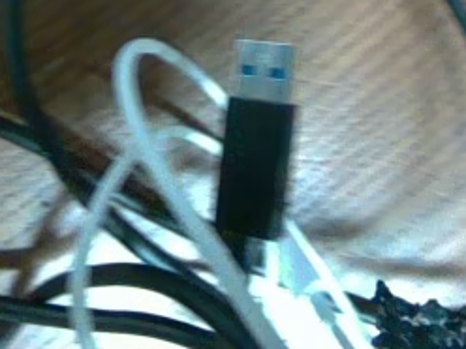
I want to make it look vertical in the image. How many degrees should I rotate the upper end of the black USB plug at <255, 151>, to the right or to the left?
turn it 5° left

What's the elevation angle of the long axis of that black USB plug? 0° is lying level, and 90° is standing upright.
4°

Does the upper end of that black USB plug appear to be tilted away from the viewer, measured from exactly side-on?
nope

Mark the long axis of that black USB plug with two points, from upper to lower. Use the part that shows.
<266, 42> and <244, 267>

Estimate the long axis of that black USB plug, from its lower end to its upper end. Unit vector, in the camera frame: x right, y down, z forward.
(0.10, -0.95, -0.31)

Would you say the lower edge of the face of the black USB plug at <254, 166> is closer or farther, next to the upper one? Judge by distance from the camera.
farther

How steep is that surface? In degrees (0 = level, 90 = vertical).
24°

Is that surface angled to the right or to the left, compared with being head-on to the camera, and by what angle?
6° left

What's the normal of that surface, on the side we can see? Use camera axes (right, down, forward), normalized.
(-0.14, 0.32, -0.94)

